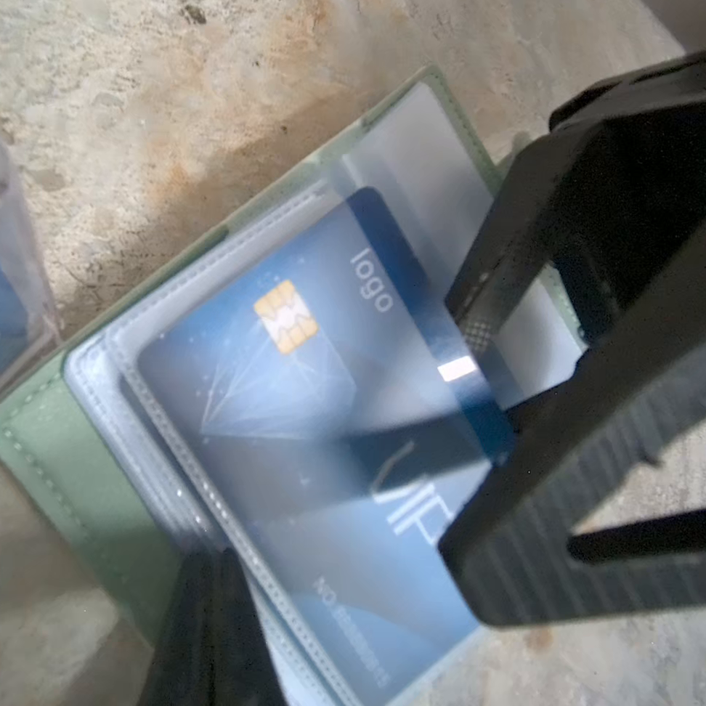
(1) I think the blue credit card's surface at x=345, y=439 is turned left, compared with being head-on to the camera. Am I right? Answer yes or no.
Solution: No.
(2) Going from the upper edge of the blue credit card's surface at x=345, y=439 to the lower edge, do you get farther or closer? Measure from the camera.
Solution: Farther.
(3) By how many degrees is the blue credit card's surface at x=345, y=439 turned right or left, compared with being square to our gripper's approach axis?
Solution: Right by 4°.
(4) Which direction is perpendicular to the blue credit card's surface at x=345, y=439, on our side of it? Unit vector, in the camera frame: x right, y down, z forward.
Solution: (0.36, 0.17, -0.92)
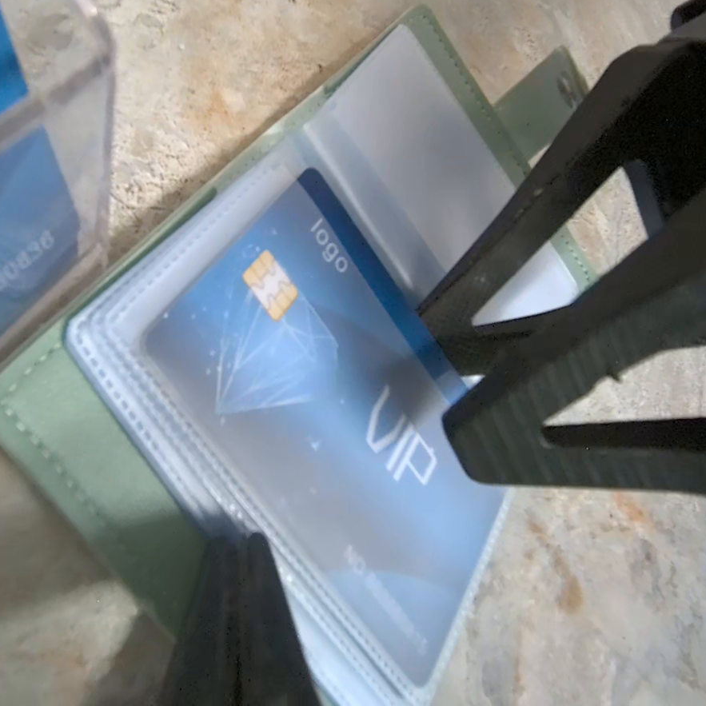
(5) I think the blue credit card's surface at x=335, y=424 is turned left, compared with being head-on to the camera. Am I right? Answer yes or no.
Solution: No.
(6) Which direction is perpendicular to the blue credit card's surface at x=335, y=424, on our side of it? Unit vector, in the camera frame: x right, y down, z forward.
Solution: (0.66, -0.08, -0.75)
